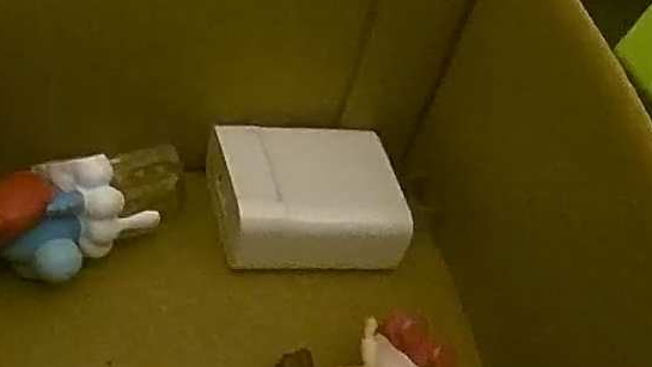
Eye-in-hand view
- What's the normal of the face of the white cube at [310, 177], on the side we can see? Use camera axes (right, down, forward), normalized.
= (0.29, -0.61, -0.74)
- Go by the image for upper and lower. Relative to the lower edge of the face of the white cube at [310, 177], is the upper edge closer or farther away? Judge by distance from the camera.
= Farther away
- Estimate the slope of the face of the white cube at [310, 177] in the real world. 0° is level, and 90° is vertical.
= 5°
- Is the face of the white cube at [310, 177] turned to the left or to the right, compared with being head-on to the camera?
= To the right
